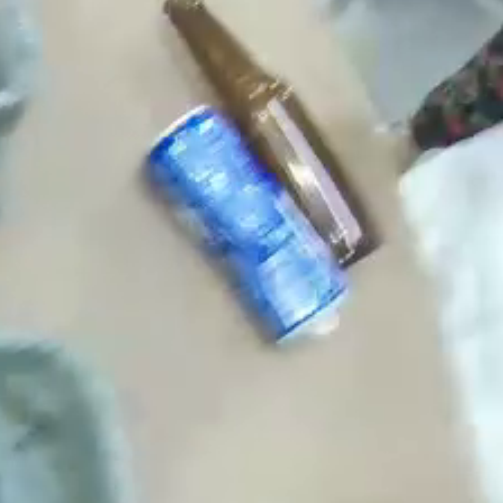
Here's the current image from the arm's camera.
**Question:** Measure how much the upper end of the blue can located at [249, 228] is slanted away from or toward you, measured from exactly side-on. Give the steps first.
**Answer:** Ends: upper [170, 127]; lower [323, 333]
Axis, lower to upper (right, down, forward): (-0.60, -0.80, -0.05)
Result: toward by 2 degrees

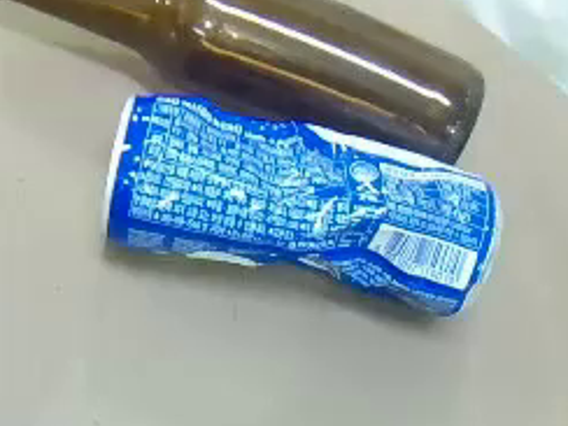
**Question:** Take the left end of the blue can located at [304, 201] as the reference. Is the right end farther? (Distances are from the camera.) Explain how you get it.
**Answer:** Ends: right [493, 255]; left [113, 158]
Axis, left to right (right, down, forward): (0.96, 0.23, 0.17)
Result: yes

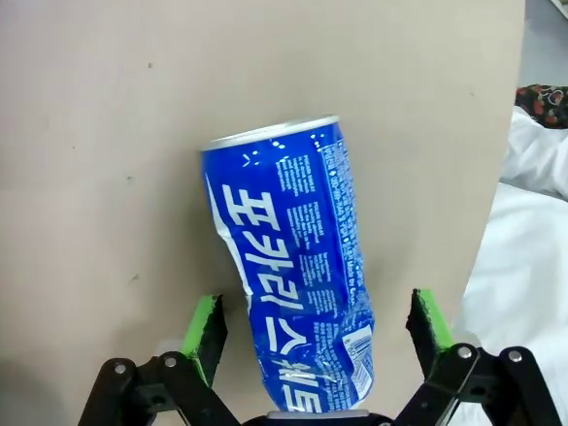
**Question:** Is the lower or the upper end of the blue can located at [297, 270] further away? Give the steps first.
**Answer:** Ends: lower [333, 412]; upper [265, 127]
Axis, upper to lower (right, down, forward): (0.21, 0.92, 0.33)
Result: lower

